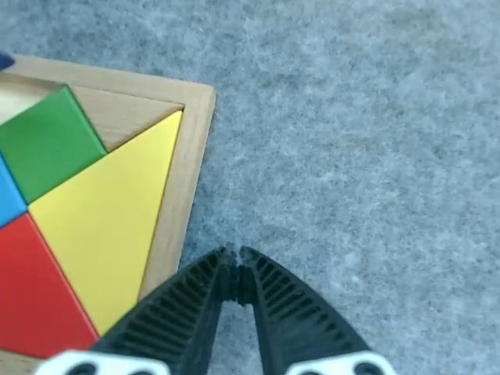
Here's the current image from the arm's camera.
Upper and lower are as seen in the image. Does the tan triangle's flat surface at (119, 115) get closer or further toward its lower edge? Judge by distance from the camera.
closer
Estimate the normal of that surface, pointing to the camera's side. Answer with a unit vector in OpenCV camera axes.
x=-0.03, y=-0.21, z=-0.98
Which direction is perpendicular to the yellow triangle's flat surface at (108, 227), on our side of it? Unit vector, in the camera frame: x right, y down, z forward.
x=-0.02, y=-0.19, z=-0.98
